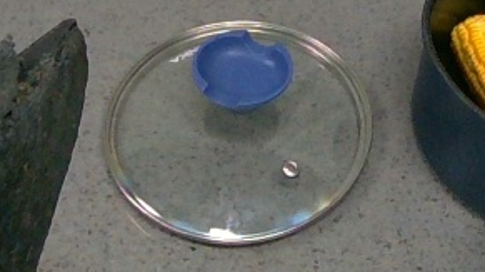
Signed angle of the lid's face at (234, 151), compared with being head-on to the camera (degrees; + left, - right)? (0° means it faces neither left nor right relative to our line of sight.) 0
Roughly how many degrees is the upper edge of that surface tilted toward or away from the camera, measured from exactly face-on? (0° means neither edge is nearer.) 37° away
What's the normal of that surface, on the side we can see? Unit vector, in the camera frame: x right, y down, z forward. (0.00, -0.62, -0.78)
